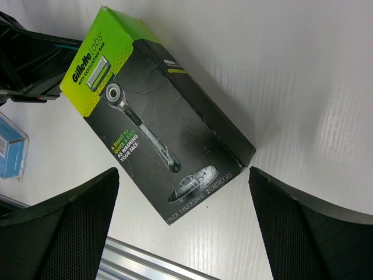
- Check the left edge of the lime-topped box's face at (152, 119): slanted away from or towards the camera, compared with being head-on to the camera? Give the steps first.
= Normal (right, down, forward): x=-0.41, y=0.21, z=-0.89
Result: away
